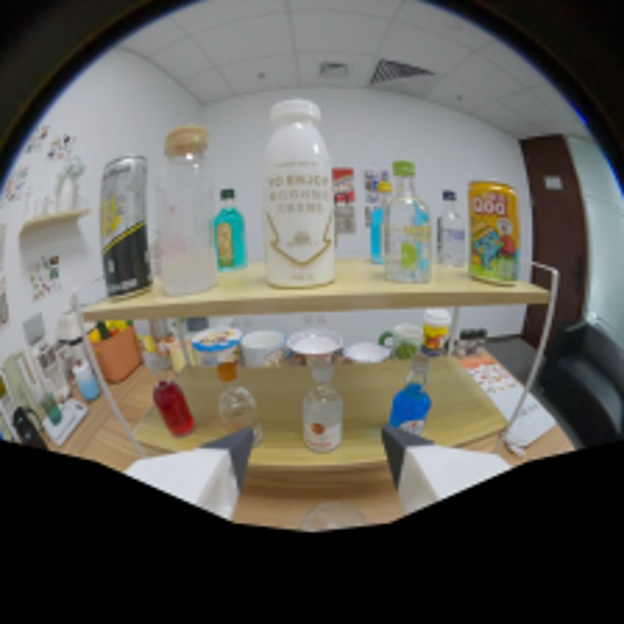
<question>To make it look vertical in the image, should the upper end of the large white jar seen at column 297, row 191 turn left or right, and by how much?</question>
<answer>Turn it 4° right.</answer>
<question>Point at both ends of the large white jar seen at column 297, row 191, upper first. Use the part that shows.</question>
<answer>column 291, row 101 and column 304, row 286</answer>
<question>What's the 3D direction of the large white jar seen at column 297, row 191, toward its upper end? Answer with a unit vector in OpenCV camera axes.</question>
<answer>[-0.07, -0.96, -0.26]</answer>
